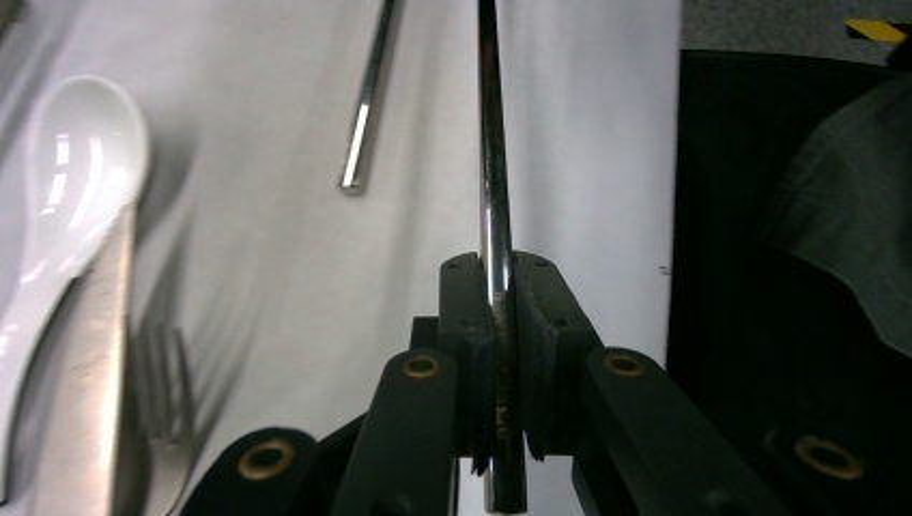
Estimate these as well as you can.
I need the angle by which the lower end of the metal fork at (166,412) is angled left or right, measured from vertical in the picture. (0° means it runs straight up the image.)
Right by 5°.
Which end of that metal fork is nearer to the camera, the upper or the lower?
The lower end.
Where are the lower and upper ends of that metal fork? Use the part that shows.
(174,511) and (158,321)
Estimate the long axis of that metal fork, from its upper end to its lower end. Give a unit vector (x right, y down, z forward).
[0.28, 0.91, -0.32]
